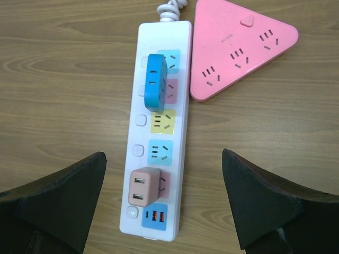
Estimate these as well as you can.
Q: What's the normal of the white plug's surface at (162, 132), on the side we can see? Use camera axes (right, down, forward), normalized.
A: [-0.23, -0.10, -0.97]
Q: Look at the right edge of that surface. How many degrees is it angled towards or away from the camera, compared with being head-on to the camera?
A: Towards the camera by 15 deg
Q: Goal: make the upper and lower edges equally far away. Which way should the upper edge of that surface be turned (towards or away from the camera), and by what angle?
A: Turn it towards the camera by 5 deg
